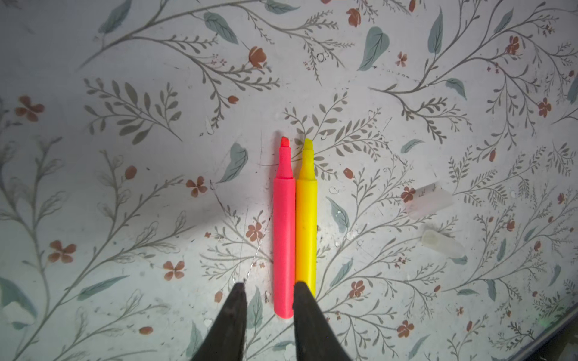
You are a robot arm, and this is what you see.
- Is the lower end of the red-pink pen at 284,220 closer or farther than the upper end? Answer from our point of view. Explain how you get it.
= Ends: lower 283,318; upper 284,137
Axis, upper to lower (right, down, forward): [-0.01, 0.99, 0.14]
Result: Farther
